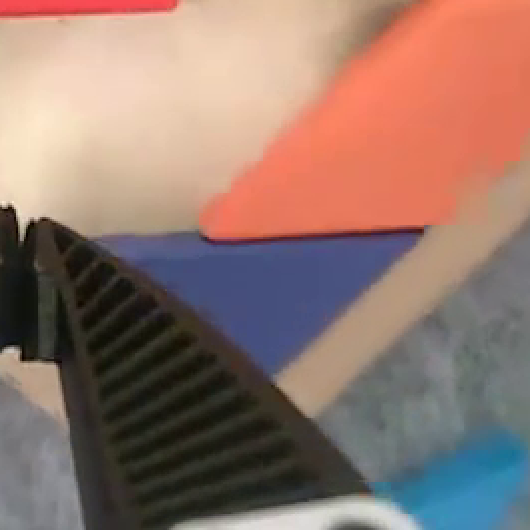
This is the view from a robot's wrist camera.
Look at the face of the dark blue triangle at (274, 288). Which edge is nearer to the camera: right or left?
left
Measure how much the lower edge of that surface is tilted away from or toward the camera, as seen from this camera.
24 deg away
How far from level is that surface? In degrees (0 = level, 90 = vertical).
1 deg
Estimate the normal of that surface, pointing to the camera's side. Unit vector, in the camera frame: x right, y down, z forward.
(0.24, 0.38, -0.89)
